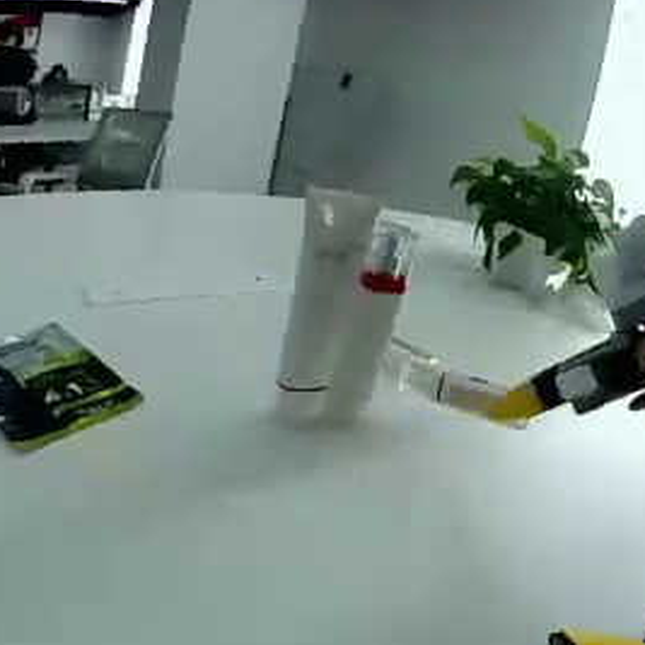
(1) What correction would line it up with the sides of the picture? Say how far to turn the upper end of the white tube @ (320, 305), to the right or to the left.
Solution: turn it left by 13°
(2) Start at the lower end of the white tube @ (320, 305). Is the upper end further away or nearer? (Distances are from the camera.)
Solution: nearer
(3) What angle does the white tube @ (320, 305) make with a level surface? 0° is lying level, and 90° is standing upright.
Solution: 88°
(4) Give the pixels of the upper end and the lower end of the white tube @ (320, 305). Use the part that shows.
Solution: (345, 192) and (293, 418)
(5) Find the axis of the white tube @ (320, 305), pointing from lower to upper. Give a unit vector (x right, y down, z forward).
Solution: x=0.22, y=-0.91, z=-0.36
